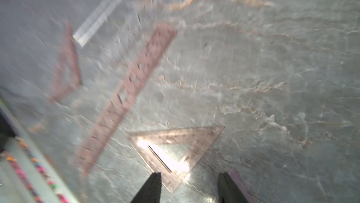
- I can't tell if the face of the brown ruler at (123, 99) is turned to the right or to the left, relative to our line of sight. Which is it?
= Left
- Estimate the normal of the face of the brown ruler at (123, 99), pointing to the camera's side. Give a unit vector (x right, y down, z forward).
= [-0.29, -0.17, -0.94]
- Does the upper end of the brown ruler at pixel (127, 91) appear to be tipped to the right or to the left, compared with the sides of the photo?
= Right
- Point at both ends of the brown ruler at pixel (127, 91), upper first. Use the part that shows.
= (169, 24) and (76, 171)
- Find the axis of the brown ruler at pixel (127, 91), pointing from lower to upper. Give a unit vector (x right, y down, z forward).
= [0.57, -0.82, -0.02]
